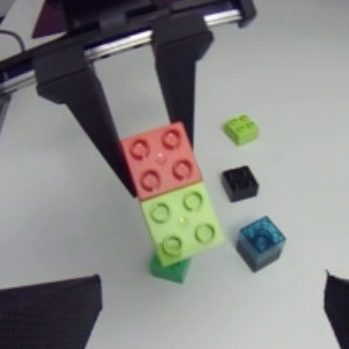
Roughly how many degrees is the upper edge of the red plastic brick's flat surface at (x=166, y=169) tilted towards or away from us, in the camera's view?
Away by 18 degrees
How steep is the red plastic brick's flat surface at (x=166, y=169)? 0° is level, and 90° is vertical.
25 degrees
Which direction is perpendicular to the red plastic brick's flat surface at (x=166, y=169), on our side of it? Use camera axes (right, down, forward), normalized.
[0.05, -0.30, -0.95]
